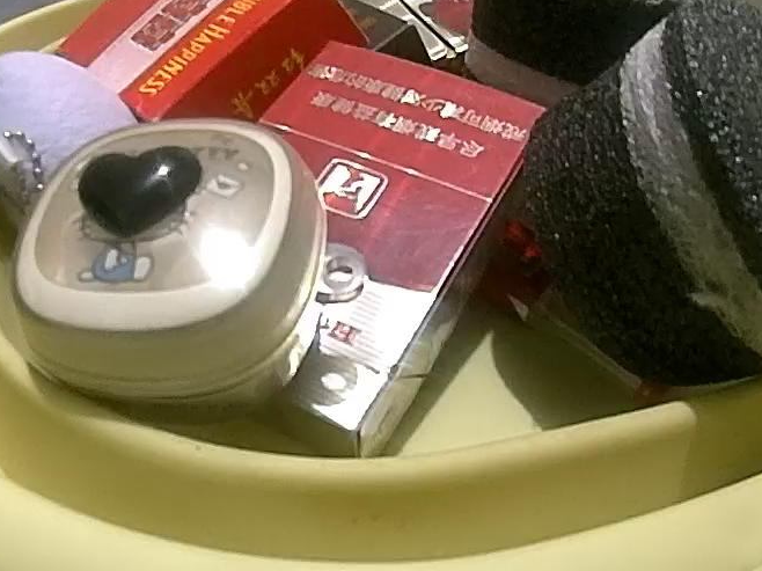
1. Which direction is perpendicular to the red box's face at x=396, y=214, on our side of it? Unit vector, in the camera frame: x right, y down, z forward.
x=-0.05, y=-0.57, z=-0.82
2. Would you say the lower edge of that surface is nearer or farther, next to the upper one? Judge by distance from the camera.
nearer
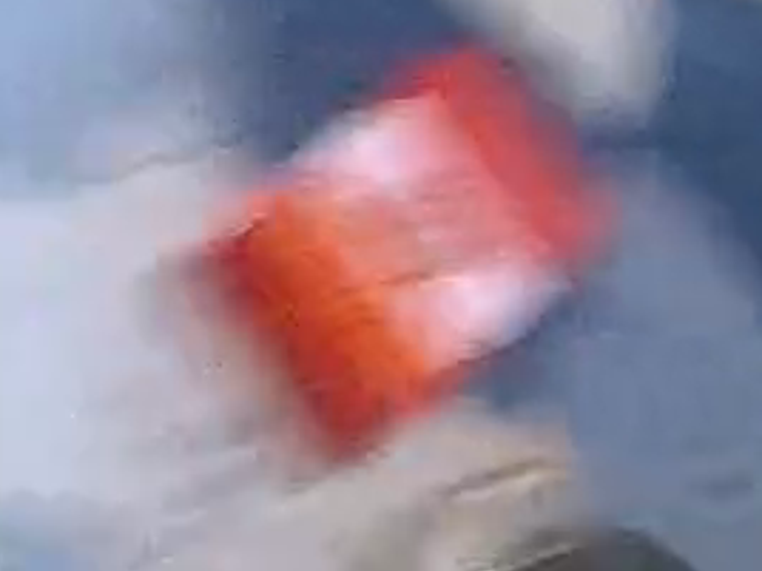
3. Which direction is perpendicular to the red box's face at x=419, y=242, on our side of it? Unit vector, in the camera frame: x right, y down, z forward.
x=0.54, y=-0.38, z=-0.75
